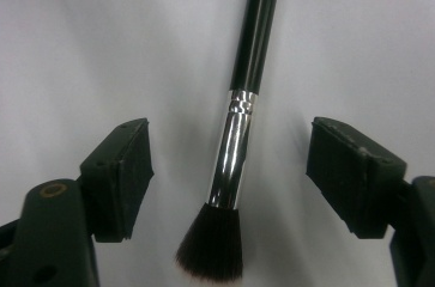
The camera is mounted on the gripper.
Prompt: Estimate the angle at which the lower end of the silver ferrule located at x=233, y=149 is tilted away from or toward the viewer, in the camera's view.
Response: toward by 3°

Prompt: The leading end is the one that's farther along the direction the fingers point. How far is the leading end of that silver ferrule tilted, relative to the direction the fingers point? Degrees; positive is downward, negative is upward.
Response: -68

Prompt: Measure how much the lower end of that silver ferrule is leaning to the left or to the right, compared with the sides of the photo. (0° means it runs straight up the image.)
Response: left by 10°

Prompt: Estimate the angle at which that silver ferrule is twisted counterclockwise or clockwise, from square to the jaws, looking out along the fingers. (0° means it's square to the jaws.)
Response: CW by 11°

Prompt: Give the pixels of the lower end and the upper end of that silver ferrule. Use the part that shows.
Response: x=222, y=208 and x=243, y=90

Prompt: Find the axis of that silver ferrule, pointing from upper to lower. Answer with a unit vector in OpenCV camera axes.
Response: (-0.19, 0.98, -0.07)

